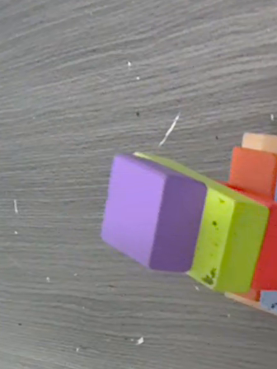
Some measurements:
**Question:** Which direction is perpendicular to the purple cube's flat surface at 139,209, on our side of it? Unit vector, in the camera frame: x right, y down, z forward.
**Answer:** x=-0.85, y=-0.12, z=-0.51

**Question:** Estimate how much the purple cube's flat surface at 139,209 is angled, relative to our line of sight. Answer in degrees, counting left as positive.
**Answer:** 59

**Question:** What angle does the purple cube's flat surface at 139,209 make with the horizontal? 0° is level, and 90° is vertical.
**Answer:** 1°

